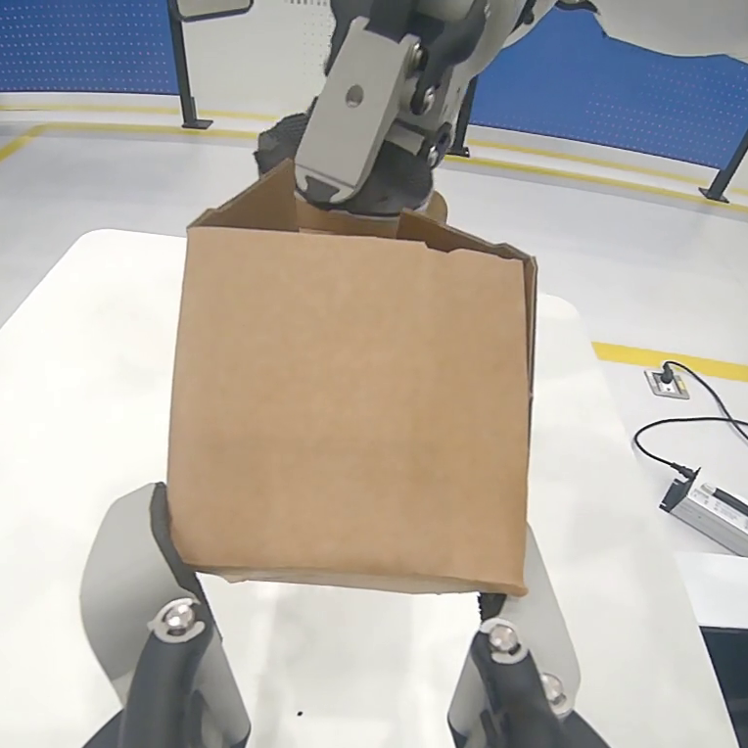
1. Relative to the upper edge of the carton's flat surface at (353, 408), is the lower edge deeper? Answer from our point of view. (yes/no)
no
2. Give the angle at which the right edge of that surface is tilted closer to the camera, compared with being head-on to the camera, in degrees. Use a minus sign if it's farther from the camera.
0
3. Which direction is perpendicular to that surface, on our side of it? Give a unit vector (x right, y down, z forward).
(0.05, -0.36, -0.93)
